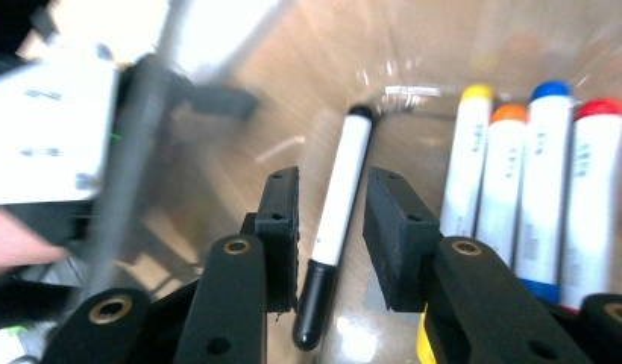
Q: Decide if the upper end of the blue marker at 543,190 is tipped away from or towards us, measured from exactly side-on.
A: Away from us
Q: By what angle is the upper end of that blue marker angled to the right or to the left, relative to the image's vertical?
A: 5 degrees to the right
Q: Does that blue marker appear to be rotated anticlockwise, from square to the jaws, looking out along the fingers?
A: No
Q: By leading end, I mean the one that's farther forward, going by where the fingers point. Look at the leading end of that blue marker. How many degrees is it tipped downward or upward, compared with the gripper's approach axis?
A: 65 degrees upward
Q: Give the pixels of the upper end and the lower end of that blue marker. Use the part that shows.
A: 553,81 and 533,298
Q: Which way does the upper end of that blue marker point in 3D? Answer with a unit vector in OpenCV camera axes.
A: [0.18, -0.98, 0.12]
